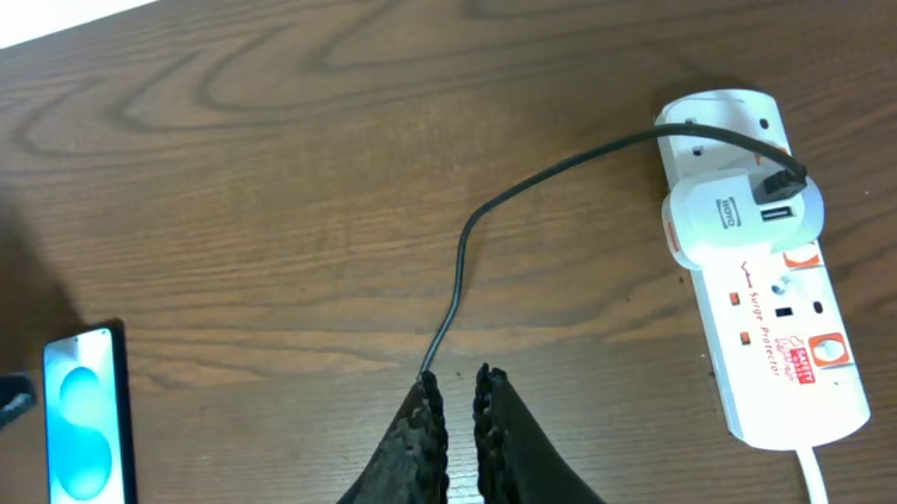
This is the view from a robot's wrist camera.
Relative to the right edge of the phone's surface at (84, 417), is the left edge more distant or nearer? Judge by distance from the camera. More distant.
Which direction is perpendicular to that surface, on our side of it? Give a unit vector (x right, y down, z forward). [-0.23, -0.13, -0.96]
